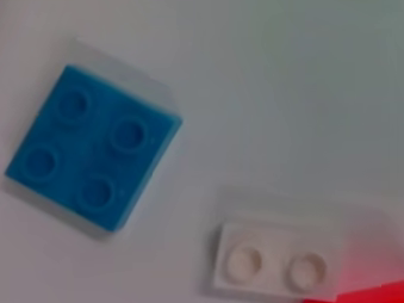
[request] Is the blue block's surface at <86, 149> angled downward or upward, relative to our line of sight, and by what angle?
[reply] down by 3 degrees
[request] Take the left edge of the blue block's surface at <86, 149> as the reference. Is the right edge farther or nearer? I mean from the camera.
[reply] nearer
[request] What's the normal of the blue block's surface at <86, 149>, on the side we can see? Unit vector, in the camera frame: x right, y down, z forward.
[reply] [-0.19, 0.06, -0.98]
